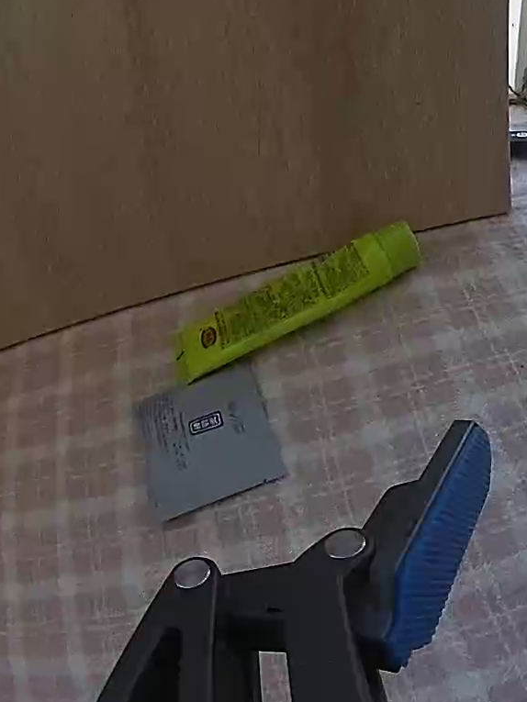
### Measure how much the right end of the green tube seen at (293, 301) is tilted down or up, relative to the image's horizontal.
27 deg up

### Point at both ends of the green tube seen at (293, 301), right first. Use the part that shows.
(418, 240) and (172, 367)

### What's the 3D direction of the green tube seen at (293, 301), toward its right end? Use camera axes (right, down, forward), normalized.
x=0.88, y=-0.45, z=-0.15

